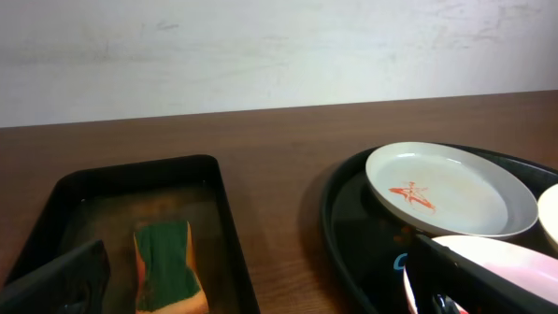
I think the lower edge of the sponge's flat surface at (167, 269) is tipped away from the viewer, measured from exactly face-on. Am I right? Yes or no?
no
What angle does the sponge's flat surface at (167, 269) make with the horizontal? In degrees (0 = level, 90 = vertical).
3 deg
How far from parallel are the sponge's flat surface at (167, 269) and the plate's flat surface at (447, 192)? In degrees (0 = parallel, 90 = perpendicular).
2 deg
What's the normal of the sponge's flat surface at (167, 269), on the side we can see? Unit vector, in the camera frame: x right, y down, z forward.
x=0.00, y=-0.83, z=-0.55
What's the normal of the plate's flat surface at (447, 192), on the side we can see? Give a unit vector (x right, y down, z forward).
x=0.04, y=-0.82, z=-0.56
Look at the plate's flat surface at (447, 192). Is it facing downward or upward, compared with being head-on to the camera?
up
